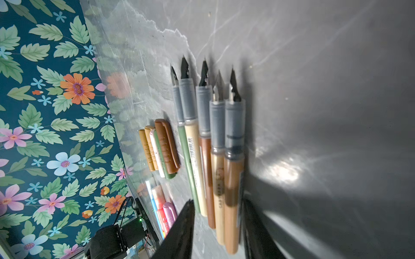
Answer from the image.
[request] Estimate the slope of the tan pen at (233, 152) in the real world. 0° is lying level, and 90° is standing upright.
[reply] 3°
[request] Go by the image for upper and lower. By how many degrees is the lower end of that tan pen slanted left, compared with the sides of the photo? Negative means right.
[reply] 1
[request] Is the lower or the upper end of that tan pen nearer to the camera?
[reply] upper
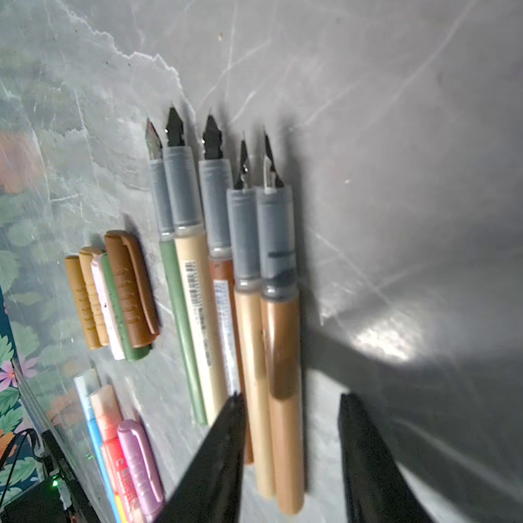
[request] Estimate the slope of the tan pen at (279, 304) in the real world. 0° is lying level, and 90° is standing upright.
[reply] 3°
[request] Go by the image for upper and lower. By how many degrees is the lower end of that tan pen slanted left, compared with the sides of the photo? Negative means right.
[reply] -4
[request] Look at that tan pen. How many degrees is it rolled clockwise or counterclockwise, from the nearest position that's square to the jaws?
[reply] 4° counterclockwise
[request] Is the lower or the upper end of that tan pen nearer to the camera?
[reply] upper
